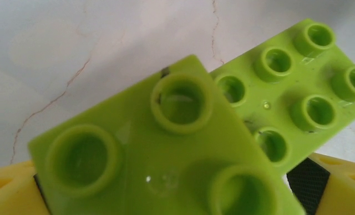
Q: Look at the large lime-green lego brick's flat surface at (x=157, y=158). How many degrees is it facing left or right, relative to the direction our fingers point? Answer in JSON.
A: {"direction": "left", "degrees": 1}
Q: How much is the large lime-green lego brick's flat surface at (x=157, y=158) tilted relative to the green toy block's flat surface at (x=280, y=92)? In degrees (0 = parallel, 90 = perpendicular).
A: 4°
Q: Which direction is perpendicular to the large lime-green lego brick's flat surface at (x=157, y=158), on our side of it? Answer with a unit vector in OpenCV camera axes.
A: (-0.03, -0.22, -0.97)
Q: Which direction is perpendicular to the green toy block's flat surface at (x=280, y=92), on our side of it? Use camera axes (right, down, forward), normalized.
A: (0.04, -0.21, -0.98)
